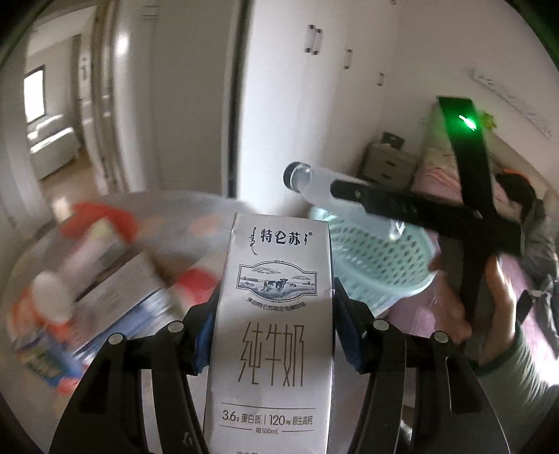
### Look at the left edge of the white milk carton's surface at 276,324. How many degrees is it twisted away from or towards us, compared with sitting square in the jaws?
Towards us by 2°.

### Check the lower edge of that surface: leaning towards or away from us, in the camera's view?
Towards us.

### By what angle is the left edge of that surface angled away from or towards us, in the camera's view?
Towards us by 2°.

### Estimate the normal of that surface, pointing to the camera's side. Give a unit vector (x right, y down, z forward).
(0.05, -0.63, -0.77)

